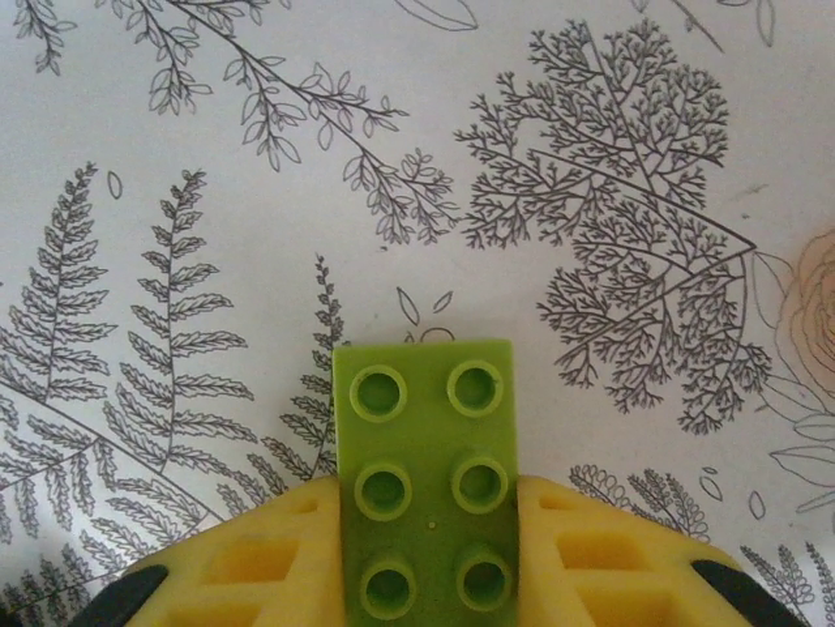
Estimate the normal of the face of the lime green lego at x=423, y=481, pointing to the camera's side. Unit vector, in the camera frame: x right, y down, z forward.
x=0.02, y=-0.03, z=-1.00
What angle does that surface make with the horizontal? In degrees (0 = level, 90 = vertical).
2°
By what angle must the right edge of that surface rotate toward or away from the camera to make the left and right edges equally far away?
Turn it toward the camera by 2°
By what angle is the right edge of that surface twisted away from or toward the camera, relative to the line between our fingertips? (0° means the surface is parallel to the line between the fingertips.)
Away by 2°
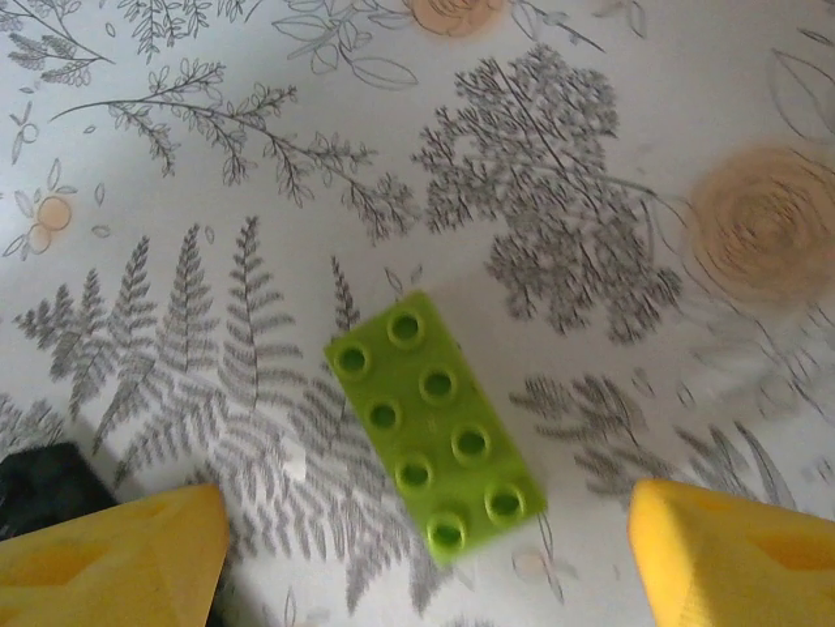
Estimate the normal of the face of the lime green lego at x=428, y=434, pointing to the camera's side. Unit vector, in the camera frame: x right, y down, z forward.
x=-0.17, y=-0.11, z=-0.98
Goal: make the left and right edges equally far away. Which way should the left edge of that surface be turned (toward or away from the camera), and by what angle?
Turn it toward the camera by 9°
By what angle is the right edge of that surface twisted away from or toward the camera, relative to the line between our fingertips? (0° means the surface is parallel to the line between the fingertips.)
Toward by 9°
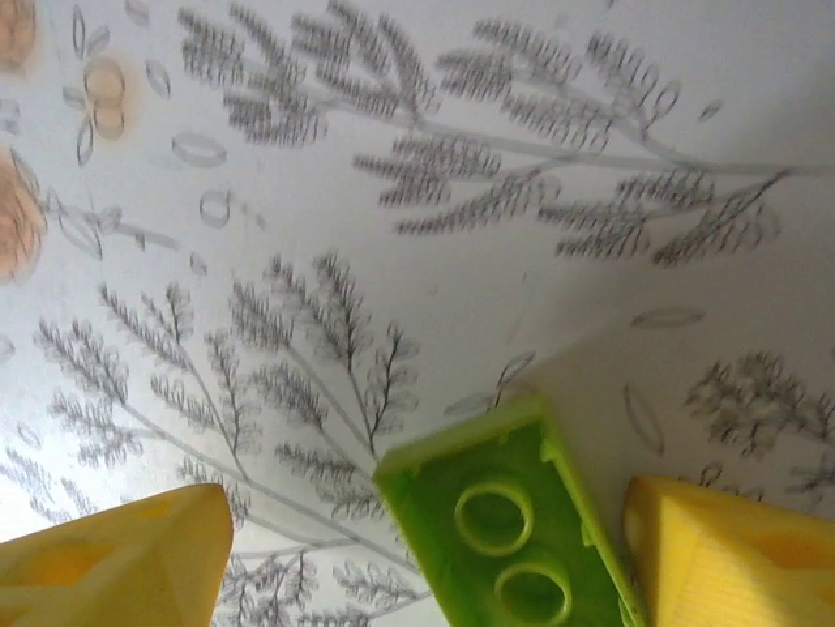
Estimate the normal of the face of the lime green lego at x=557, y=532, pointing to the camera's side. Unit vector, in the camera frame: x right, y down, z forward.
x=-0.15, y=0.20, z=-0.97
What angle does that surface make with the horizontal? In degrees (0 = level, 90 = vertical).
3°
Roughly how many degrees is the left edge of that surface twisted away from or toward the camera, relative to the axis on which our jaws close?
Away by 9°
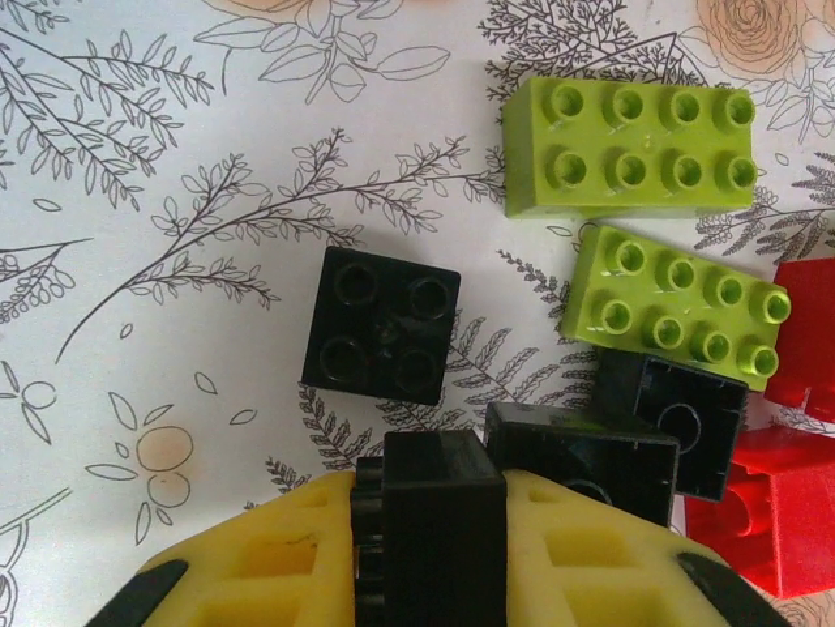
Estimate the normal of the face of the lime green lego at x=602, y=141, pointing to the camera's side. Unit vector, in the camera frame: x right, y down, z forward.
x=0.19, y=-0.01, z=-0.98
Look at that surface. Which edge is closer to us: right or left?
Left
